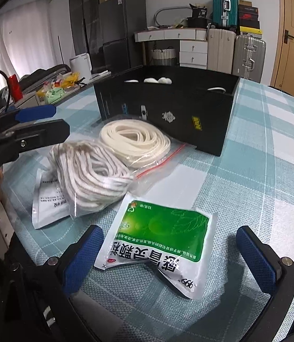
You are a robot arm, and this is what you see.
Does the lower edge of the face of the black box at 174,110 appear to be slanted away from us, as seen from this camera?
Yes.

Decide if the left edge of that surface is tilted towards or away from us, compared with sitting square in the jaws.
Away from us.

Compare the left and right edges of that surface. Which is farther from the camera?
The left edge.

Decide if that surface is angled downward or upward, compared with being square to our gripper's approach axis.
Downward.

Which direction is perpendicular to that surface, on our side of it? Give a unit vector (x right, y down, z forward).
[-0.51, 0.65, -0.56]

